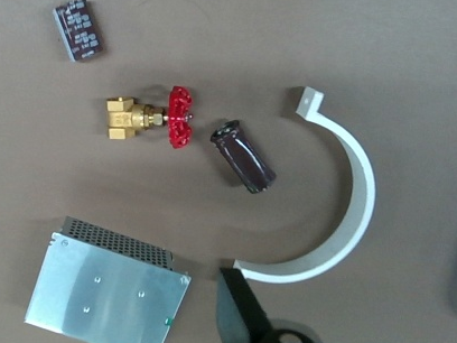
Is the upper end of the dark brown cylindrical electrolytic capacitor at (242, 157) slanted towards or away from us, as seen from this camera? Towards us.
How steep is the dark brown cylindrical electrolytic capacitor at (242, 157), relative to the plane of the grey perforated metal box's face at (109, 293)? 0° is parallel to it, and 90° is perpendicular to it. 2°.
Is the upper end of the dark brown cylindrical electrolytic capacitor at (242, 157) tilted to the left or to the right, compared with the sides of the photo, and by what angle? To the left by 37°.
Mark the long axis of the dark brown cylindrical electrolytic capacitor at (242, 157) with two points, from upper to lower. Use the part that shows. (219, 127) and (266, 189)
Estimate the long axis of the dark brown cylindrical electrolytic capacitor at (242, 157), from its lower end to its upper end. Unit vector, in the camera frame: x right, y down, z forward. x=-0.56, y=-0.76, z=-0.33
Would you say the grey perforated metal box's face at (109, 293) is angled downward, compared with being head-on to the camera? Yes.
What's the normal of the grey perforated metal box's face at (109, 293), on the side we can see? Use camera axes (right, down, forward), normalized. x=0.20, y=0.30, z=-0.93
